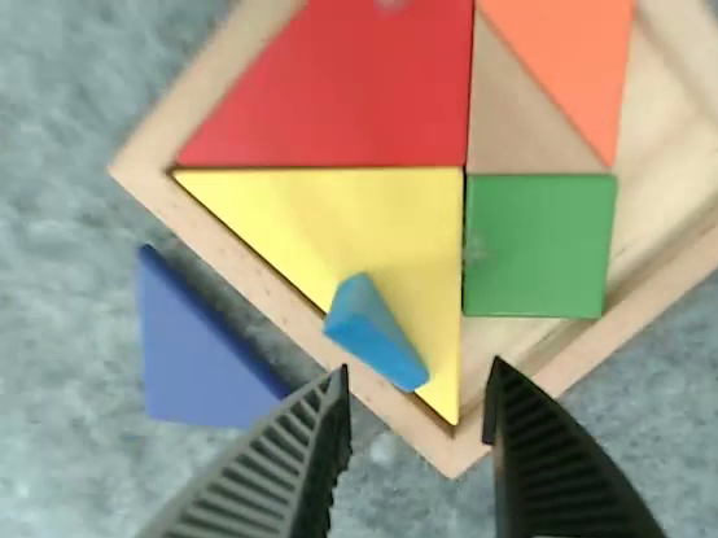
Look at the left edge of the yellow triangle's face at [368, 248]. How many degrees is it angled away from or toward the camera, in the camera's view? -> 5 degrees away
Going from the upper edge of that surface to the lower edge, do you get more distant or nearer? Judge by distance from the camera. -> More distant
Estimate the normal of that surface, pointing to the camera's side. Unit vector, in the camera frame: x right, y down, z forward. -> x=-0.09, y=0.27, z=-0.96
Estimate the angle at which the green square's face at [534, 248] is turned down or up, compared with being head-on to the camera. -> 15 degrees down
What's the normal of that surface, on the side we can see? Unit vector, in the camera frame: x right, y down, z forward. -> x=-0.10, y=0.28, z=-0.95
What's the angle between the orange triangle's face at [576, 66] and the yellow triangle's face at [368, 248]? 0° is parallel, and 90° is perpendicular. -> 1 degree
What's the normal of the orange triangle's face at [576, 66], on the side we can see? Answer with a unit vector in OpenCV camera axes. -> x=-0.09, y=0.28, z=-0.95
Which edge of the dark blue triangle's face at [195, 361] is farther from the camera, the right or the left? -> Left
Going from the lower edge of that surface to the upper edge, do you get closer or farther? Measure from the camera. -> Closer
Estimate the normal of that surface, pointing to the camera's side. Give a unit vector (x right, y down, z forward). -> x=-0.13, y=0.30, z=-0.94
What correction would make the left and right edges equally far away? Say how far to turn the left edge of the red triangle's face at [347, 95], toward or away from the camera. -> Turn it 7 degrees toward the camera
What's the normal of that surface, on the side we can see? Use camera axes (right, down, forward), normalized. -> x=-0.10, y=0.27, z=-0.96
